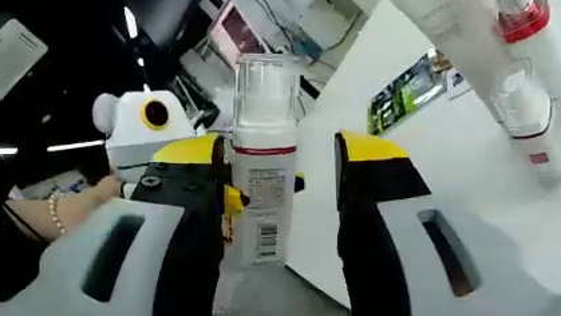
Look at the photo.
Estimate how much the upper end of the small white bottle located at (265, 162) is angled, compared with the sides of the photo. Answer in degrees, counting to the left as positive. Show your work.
Ends: upper (264, 54); lower (268, 267)
Result: 1

